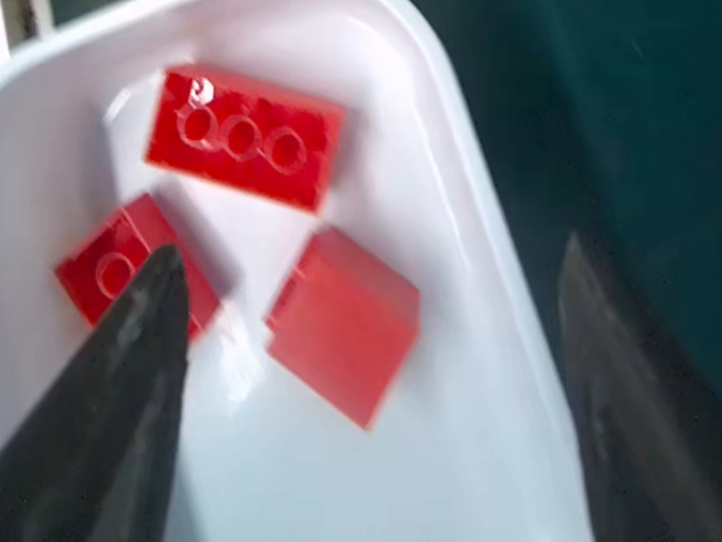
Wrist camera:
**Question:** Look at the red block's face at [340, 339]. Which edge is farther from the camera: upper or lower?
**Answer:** lower

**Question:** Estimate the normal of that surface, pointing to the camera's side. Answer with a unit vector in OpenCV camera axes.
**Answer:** (-0.12, 0.35, -0.93)

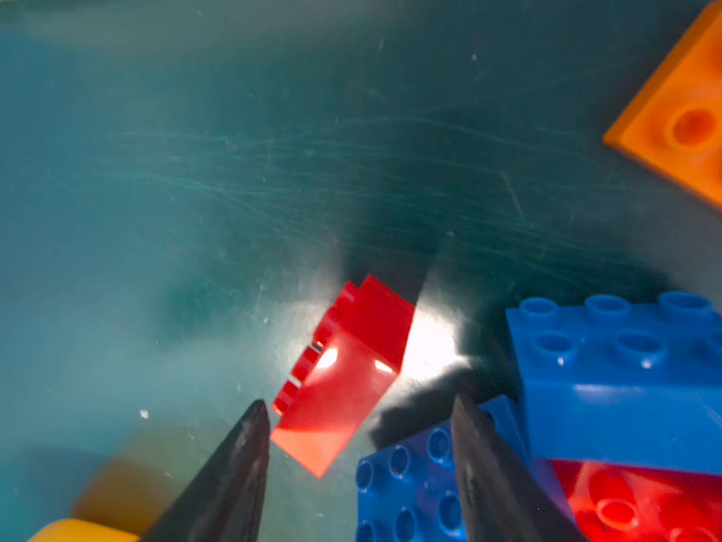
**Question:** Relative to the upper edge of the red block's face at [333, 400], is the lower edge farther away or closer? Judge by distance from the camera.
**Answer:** farther away

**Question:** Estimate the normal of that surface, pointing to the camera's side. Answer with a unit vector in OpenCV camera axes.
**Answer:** (-0.19, 0.34, -0.92)

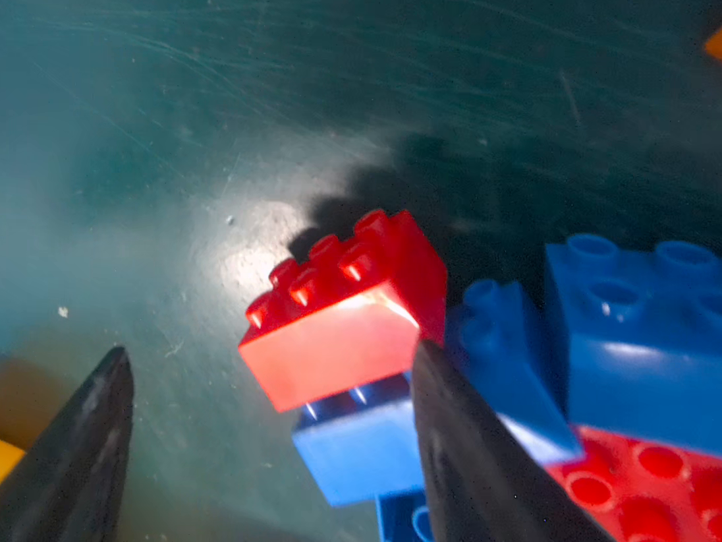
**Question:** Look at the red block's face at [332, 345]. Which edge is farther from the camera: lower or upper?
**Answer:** lower

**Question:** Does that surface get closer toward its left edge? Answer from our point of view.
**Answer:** no

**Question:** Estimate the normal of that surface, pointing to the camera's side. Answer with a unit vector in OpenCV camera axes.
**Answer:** (-0.20, 0.54, -0.82)

